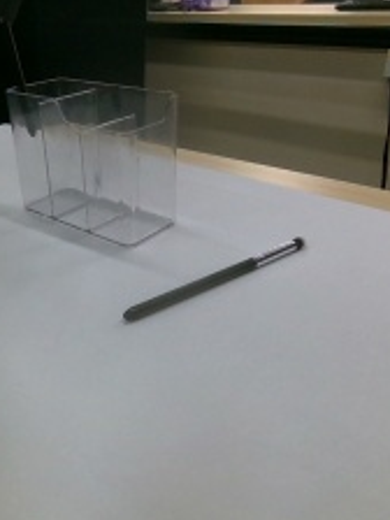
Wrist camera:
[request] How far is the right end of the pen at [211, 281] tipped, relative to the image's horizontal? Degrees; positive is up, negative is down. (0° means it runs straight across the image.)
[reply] 22
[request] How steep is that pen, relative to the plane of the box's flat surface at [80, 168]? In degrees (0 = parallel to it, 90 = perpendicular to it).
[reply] 75°
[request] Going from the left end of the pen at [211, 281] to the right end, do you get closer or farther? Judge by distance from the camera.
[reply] farther
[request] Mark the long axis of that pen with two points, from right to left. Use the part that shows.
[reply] [304, 243] and [123, 317]
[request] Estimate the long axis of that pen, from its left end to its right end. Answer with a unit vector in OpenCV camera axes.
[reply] (0.77, -0.29, 0.57)
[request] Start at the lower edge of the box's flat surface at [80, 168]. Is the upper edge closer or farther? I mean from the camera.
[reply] closer
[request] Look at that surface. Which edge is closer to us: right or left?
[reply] the right edge
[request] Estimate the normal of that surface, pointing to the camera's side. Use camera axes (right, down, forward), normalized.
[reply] (-0.57, 0.39, -0.72)
